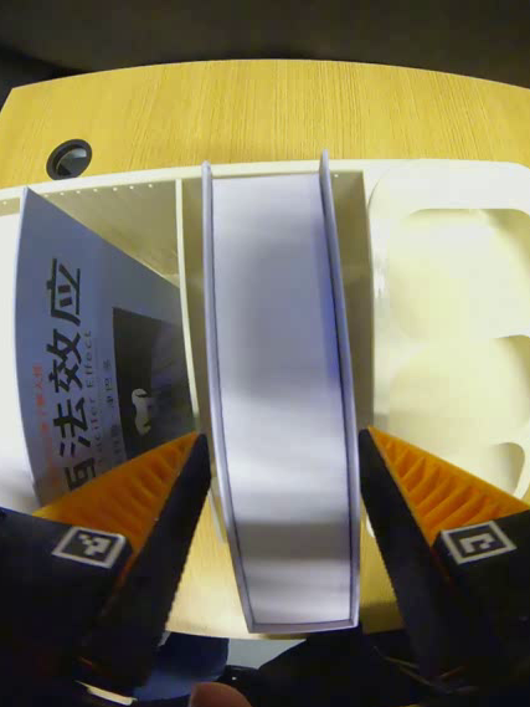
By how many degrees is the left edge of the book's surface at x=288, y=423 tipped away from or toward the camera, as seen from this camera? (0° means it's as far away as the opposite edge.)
0°
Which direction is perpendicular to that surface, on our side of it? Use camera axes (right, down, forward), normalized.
[-0.06, 0.00, -1.00]
